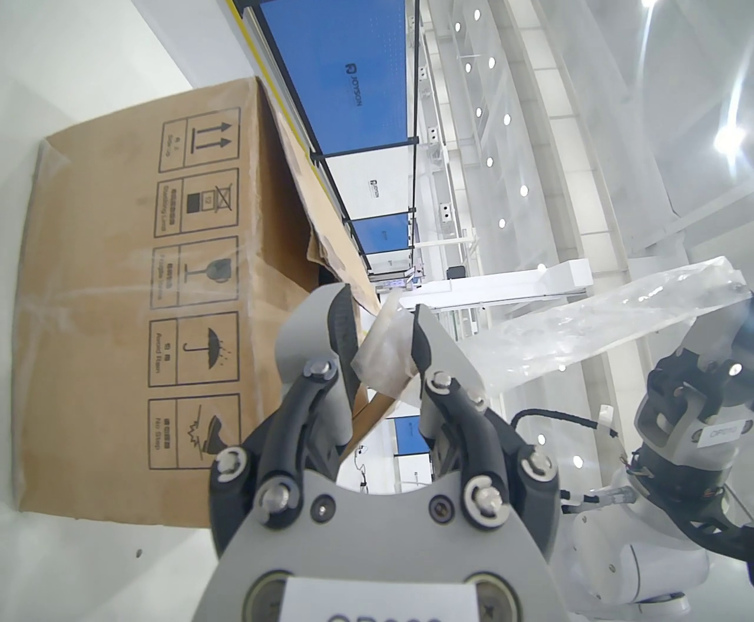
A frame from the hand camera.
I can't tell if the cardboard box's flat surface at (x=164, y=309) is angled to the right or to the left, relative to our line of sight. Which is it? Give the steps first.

Normal (right, down, forward): [-0.10, -0.13, -0.99]
Result: To the left.

